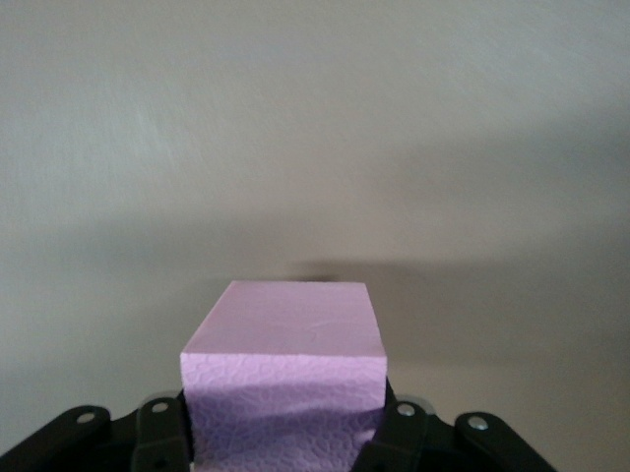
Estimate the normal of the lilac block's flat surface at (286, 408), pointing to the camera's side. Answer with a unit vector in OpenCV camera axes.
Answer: [-0.04, 0.24, -0.97]
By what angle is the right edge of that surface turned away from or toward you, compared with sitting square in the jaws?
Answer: Toward by 2 degrees.
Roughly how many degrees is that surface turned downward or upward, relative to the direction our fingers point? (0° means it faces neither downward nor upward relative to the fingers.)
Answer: Down by 9 degrees.
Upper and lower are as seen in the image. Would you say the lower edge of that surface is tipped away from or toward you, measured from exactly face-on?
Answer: Away.
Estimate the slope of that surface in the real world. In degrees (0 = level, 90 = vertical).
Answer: 3 degrees.
